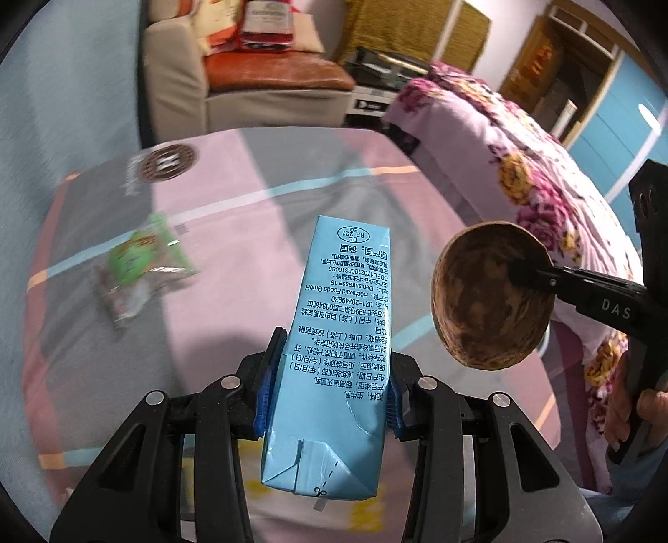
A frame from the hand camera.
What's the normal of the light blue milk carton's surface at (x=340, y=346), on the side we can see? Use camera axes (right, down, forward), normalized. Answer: x=0.07, y=-0.55, z=-0.83
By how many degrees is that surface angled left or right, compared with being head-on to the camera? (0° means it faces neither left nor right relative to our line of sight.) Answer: 6° right
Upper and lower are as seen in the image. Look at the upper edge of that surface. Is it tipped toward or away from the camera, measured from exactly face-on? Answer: away from the camera
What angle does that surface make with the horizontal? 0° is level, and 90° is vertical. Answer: 10°
